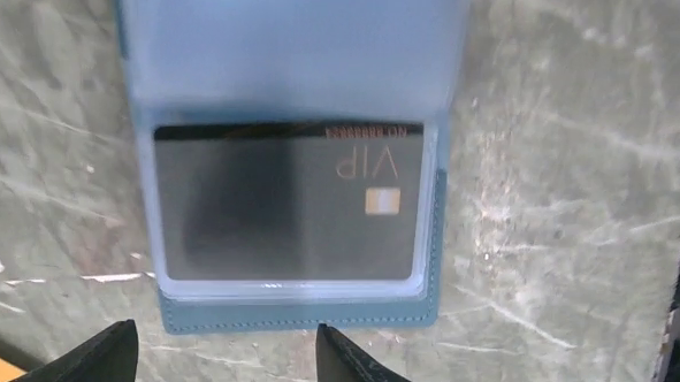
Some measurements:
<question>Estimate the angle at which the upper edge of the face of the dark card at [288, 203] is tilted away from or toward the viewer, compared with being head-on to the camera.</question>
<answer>15 deg toward the viewer</answer>
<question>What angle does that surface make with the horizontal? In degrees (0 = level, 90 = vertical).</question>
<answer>1 deg</answer>
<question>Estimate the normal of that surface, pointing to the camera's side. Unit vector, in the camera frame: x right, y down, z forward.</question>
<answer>(0.07, 0.24, -0.97)</answer>
